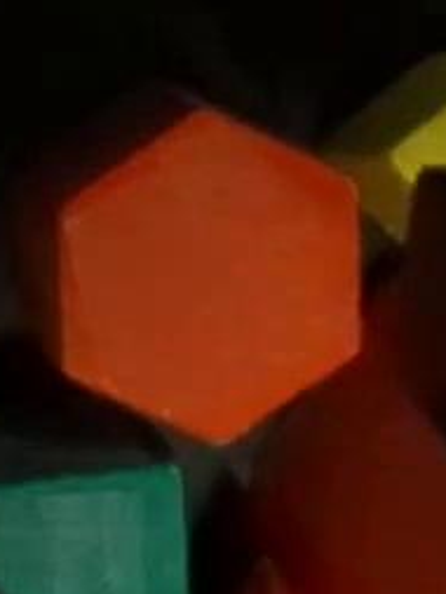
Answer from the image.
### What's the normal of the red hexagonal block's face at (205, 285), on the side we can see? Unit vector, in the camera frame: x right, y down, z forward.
[0.29, 0.26, -0.92]

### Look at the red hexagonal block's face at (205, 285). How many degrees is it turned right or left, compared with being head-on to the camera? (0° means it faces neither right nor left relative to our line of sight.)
right by 17 deg

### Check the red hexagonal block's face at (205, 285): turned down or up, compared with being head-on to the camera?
down

